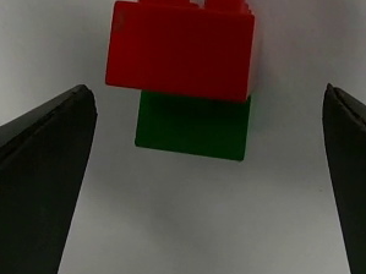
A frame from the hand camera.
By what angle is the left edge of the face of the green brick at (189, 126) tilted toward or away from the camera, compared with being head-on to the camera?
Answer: 7 degrees away
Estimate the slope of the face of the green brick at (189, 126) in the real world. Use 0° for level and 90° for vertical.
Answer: 11 degrees
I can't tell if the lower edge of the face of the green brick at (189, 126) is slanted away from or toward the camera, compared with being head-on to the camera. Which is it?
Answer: Away
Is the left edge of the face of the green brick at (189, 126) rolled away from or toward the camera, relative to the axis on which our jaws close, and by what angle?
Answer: 2 degrees away
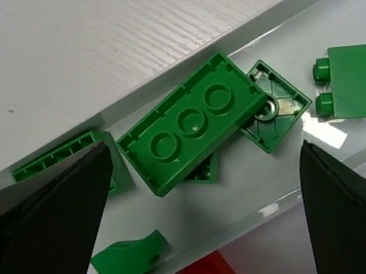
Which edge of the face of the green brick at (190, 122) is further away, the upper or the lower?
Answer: Upper
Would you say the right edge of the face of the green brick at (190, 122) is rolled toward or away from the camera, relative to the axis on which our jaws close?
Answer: Toward
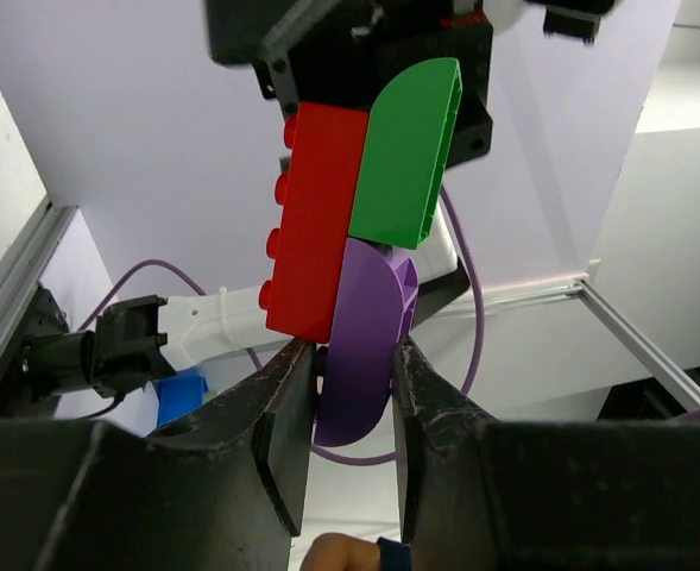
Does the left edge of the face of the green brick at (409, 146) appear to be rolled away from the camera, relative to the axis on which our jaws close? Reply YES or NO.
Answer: YES
